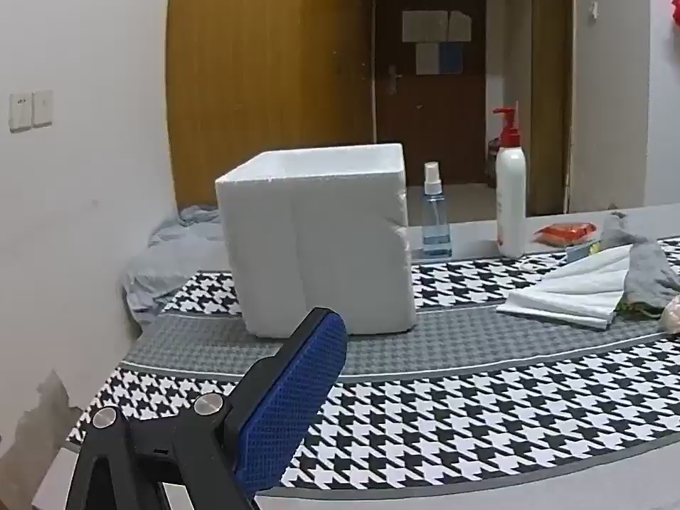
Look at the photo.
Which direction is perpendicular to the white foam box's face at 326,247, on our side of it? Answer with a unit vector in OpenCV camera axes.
x=-0.10, y=0.38, z=-0.92
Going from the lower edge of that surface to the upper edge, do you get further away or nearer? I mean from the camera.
nearer
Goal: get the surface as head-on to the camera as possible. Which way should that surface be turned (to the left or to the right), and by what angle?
turn it 8° right
